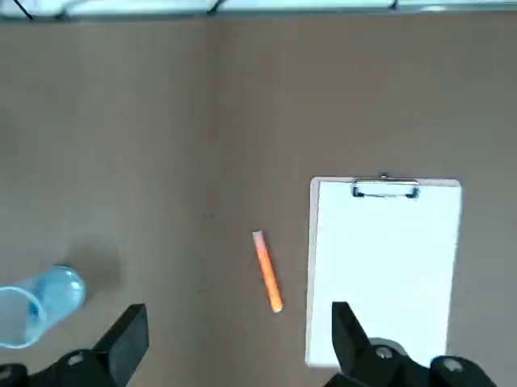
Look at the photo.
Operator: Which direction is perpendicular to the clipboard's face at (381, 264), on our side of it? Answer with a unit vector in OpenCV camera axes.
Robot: [-0.08, 0.10, -0.99]
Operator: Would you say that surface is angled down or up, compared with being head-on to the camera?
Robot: Down
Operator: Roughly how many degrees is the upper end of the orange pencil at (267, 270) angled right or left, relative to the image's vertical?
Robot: Left by 15°
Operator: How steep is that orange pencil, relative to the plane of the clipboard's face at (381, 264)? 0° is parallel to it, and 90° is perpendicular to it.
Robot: 3°
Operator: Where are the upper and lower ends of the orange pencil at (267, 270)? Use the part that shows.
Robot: (256, 231) and (278, 311)
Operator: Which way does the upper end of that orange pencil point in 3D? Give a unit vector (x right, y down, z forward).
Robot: [-0.26, -0.96, -0.03]
